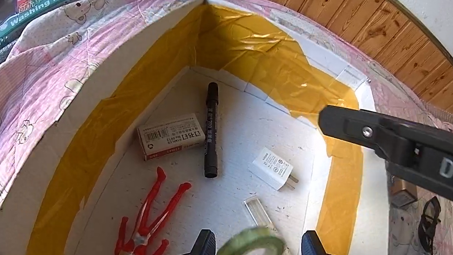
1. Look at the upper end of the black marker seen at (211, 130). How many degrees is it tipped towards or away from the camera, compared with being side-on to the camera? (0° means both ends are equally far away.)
away by 38°
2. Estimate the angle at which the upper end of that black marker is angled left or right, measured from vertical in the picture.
right by 1°
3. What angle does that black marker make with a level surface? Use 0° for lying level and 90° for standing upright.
0°
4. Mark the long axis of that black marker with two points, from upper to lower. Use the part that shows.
(213, 82) and (210, 178)
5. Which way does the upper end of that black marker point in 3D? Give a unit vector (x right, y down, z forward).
[-0.02, -0.80, 0.60]
